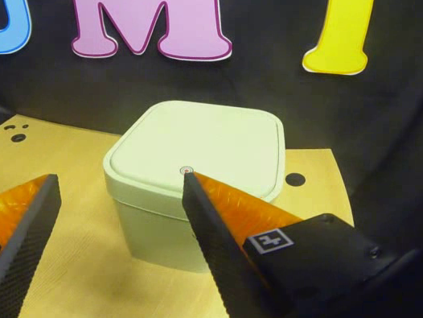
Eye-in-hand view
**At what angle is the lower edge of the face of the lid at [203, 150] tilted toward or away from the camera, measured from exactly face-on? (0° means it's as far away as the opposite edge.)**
49 deg toward

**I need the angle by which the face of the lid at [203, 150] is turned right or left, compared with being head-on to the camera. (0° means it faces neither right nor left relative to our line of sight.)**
5 deg right

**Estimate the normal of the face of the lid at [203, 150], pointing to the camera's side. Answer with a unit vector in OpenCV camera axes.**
[0.07, -0.73, -0.68]

